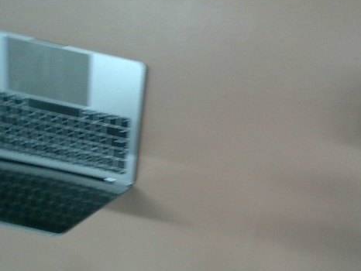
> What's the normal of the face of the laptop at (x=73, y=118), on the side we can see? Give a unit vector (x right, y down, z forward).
[-0.25, 0.18, -0.95]
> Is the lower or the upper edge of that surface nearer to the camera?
the upper edge
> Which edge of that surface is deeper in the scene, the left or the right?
the left edge
